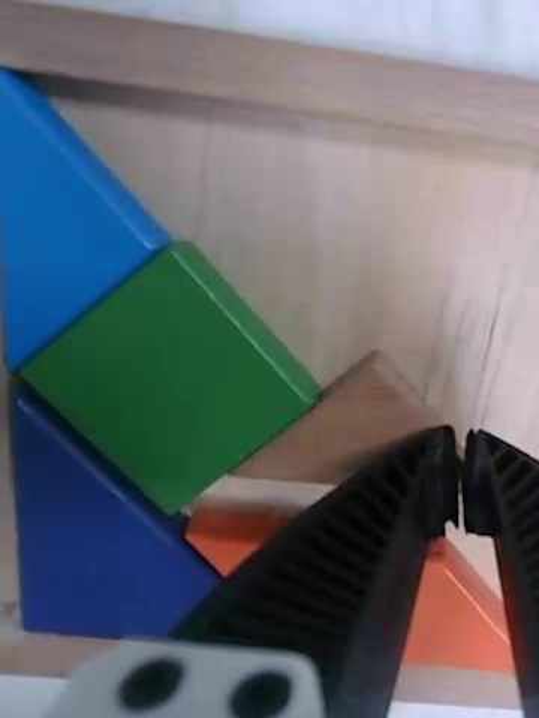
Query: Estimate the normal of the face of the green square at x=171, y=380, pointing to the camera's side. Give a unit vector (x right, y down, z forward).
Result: x=-0.26, y=0.28, z=-0.92
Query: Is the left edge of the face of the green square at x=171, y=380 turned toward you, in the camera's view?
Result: No.
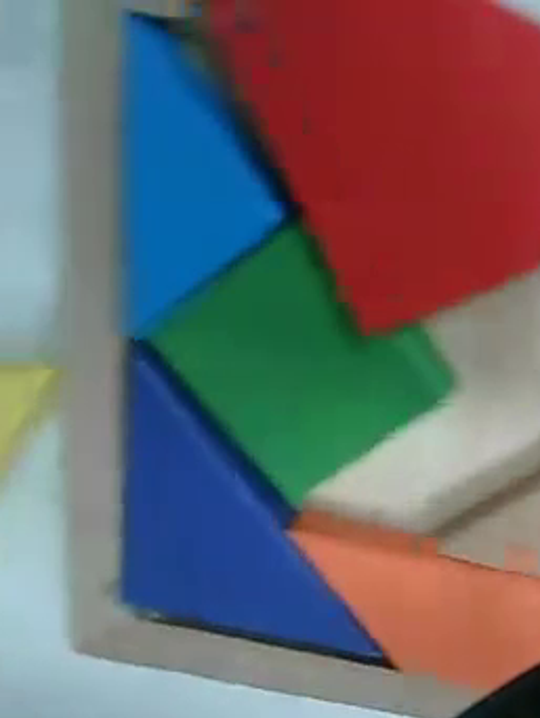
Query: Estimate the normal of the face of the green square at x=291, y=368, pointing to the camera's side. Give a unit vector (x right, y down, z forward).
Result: x=-0.42, y=0.29, z=-0.86
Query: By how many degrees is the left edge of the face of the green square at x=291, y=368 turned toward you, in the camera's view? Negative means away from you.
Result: -25
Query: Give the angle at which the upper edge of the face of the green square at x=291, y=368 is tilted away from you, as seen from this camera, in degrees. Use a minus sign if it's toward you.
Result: -19
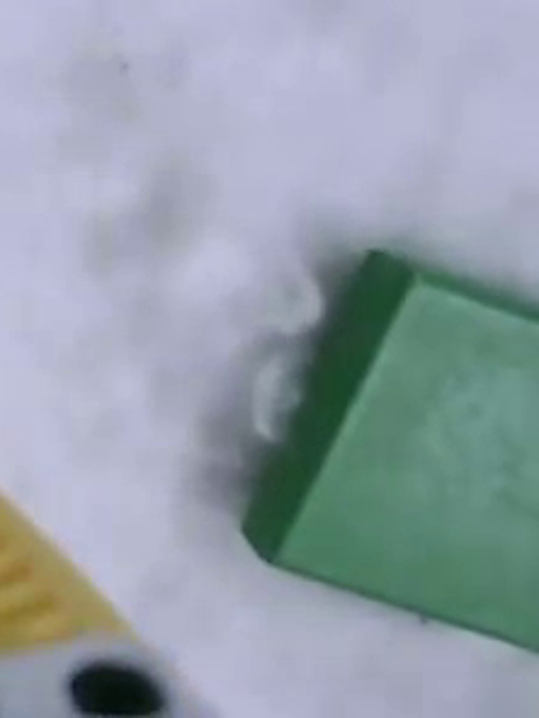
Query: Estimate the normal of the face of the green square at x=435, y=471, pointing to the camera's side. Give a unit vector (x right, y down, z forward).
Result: x=0.33, y=0.35, z=-0.88
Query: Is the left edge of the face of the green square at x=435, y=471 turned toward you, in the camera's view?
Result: Yes.
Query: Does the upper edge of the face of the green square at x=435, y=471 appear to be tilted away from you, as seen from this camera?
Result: No.
